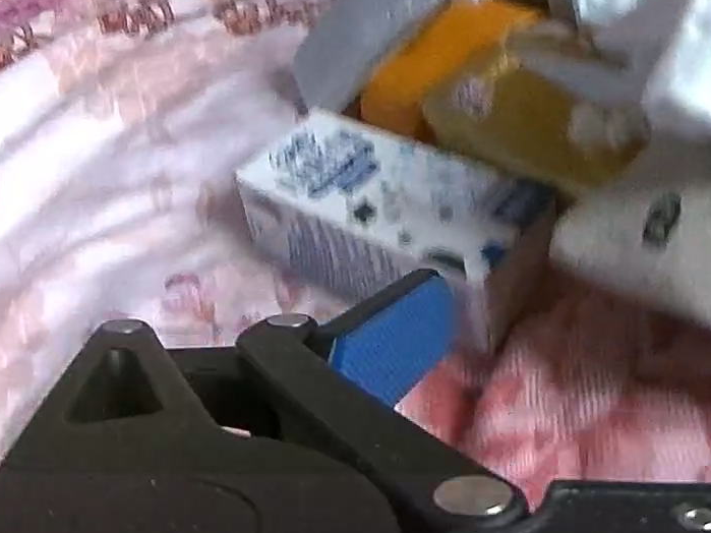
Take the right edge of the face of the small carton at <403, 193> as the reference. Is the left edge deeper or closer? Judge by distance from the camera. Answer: deeper
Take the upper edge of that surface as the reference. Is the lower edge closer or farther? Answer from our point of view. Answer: closer
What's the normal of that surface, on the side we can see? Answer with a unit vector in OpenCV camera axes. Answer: [-0.18, -0.72, -0.67]
